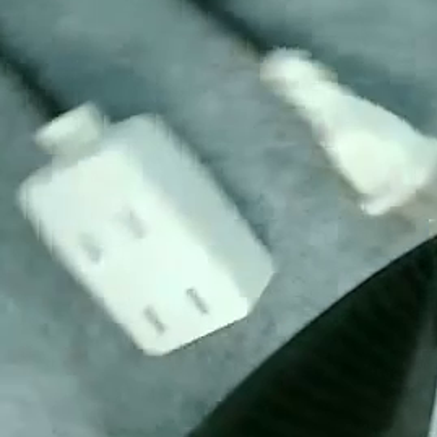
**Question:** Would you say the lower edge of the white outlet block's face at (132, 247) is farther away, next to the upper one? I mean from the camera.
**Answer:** Yep

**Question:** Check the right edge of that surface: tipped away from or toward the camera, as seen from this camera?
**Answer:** Toward the camera

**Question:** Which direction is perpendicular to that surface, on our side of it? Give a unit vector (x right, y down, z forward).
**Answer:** [-0.32, 0.46, -0.83]

